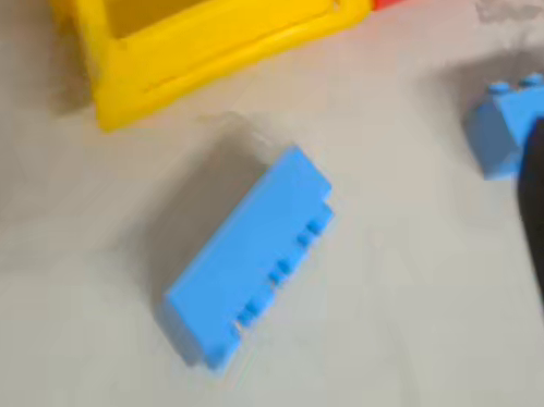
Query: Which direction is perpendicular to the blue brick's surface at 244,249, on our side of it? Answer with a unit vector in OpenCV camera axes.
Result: x=0.09, y=-0.33, z=-0.94
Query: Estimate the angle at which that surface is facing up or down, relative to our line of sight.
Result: up by 17 degrees
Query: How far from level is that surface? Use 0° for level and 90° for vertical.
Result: 8 degrees
